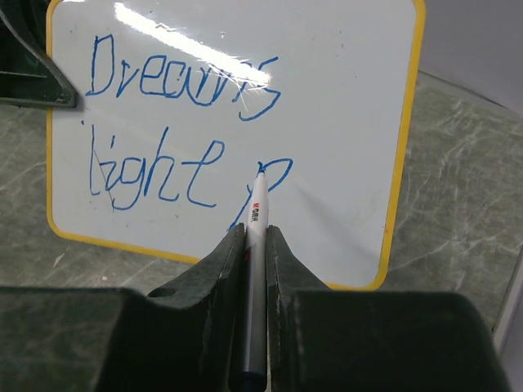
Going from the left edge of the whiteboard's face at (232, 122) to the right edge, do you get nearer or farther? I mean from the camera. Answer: nearer
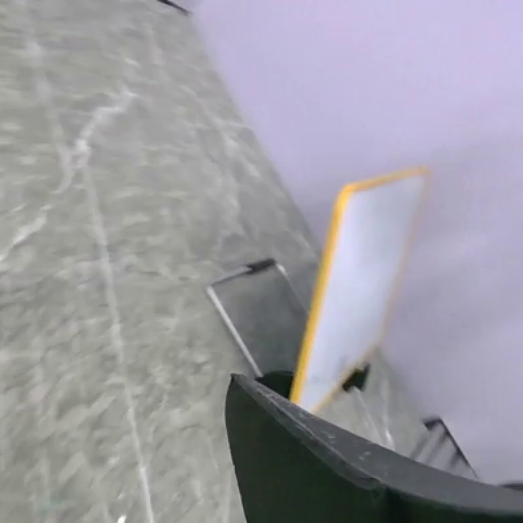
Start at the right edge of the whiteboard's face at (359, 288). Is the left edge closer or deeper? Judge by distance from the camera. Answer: closer
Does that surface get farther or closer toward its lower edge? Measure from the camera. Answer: farther
